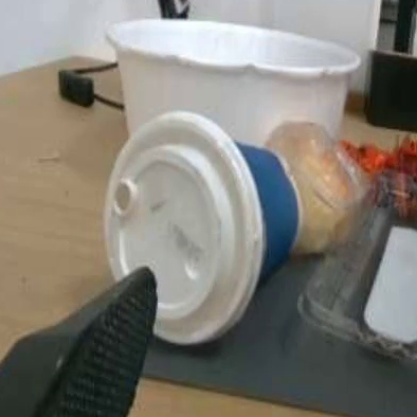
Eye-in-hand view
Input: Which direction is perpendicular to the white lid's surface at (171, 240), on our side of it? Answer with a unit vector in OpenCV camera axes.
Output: (-0.49, 0.03, -0.87)
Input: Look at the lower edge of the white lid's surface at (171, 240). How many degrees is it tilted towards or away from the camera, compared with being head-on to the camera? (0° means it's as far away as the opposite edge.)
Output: 5 degrees away.
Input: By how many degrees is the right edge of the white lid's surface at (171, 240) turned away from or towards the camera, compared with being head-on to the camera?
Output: 33 degrees towards.
